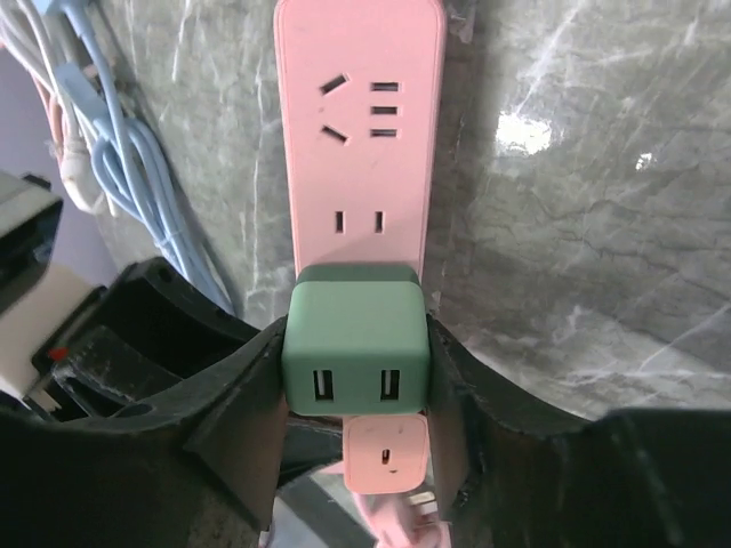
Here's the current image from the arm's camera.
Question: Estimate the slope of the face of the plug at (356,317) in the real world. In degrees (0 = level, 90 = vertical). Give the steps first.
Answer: Normal (right, down, forward): (-0.02, -0.74, -0.67)
Up: (-0.67, 0.46, -0.58)
Result: 86 degrees

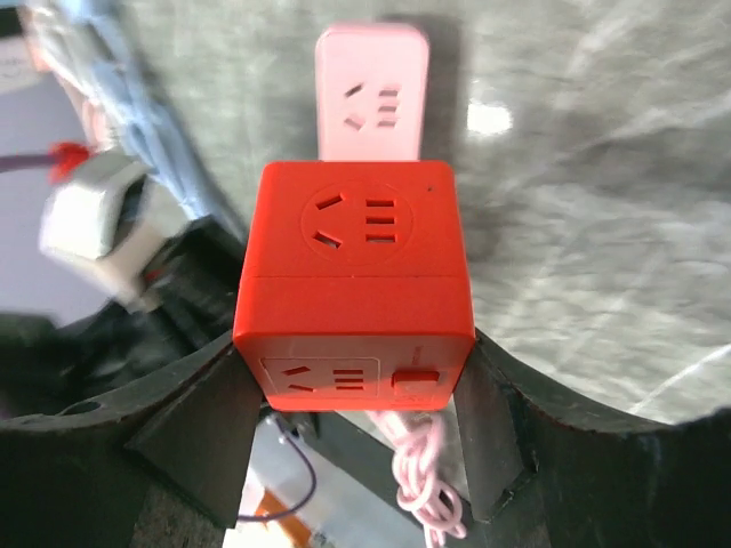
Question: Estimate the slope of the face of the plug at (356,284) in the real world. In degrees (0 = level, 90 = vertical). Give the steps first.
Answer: Normal (right, down, forward): (-0.02, -0.50, -0.87)
Up: (-0.65, 0.51, -0.56)
Result: 76 degrees

